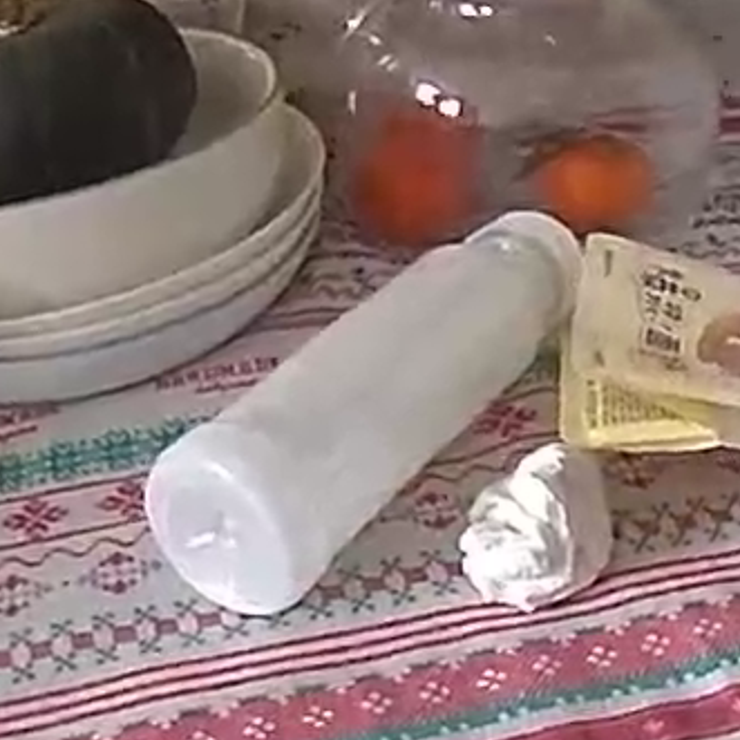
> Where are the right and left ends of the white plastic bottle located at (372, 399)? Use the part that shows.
(570, 232) and (182, 577)
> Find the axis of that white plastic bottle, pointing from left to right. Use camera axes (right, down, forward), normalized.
(0.57, -0.49, 0.66)
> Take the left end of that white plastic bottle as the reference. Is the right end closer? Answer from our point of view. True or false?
False.
